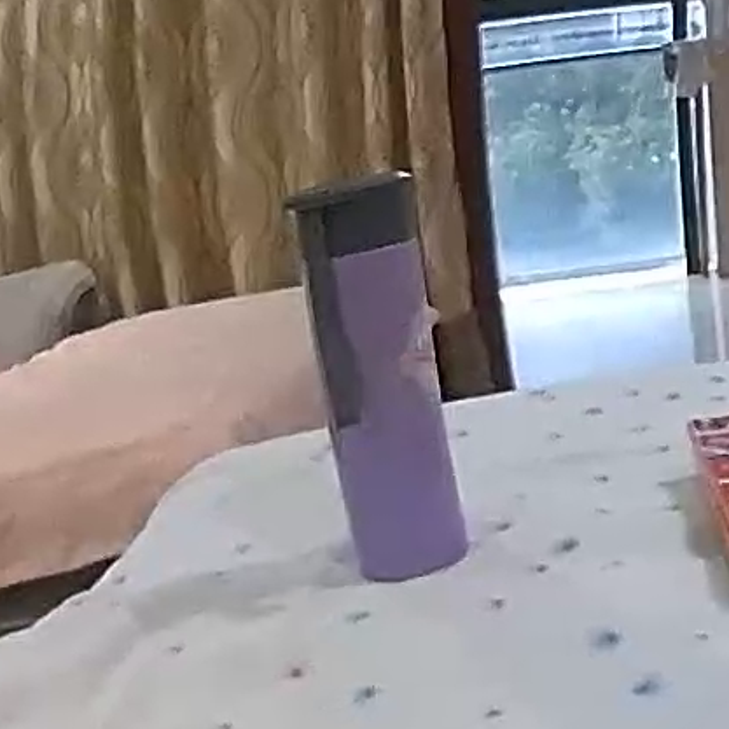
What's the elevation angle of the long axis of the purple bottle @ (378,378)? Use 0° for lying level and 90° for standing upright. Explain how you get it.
Ends: upper (357,176); lower (416,578)
Axis, lower to upper (right, down, forward): (-0.16, -0.96, -0.24)
Up: (-0.19, -0.96, -0.21)
Result: 88°
